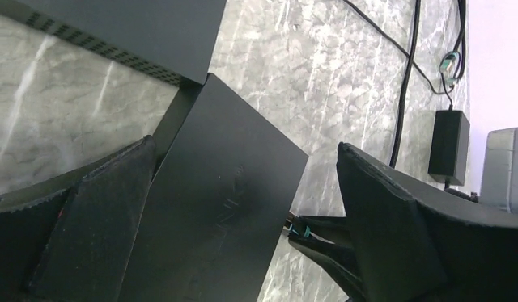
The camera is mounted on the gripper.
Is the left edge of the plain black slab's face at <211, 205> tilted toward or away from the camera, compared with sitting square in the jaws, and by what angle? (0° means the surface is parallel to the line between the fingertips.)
toward by 45 degrees
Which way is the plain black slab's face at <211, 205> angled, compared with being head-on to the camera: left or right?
right
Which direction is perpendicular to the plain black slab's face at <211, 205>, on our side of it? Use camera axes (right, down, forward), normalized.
x=0.70, y=0.10, z=-0.70
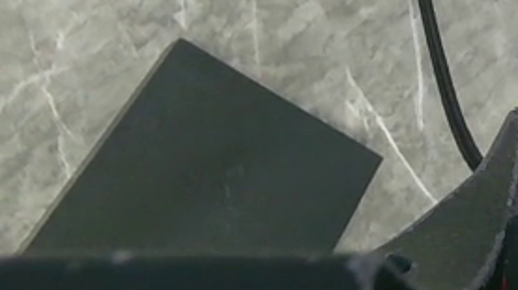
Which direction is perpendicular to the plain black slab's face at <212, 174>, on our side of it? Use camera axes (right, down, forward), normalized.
x=0.27, y=-0.01, z=-0.96
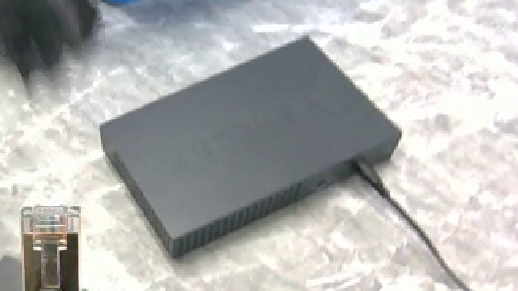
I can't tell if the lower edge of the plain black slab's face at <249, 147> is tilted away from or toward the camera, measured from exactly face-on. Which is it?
toward
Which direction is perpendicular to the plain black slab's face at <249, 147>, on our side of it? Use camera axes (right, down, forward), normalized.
x=0.11, y=-0.62, z=-0.78
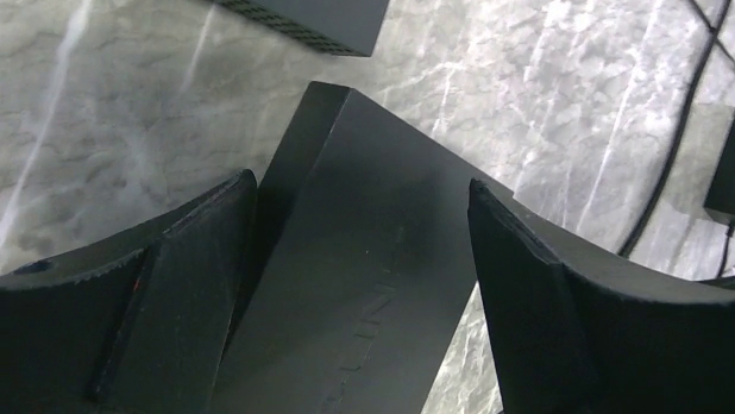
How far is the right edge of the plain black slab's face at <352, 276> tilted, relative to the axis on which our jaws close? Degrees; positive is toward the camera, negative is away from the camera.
-38
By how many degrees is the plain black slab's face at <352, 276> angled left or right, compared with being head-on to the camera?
right by 38 degrees
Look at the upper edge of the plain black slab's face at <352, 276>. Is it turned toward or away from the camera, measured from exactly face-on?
toward
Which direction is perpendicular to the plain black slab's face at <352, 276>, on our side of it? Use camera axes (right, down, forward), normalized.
x=0.59, y=0.31, z=-0.75
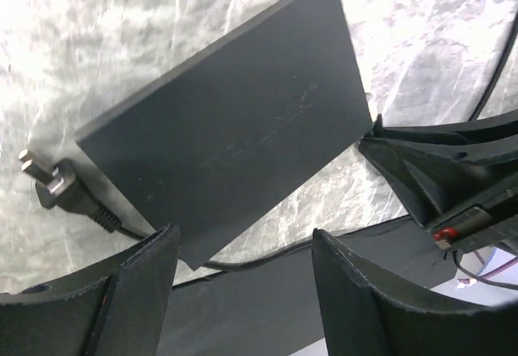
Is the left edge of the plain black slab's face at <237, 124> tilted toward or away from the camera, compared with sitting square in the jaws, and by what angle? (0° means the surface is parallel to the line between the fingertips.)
toward by 29 degrees
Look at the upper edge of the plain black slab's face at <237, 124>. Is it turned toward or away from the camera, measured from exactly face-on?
toward
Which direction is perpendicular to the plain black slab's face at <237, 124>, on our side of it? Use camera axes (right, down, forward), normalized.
x=0.47, y=0.33, z=-0.82
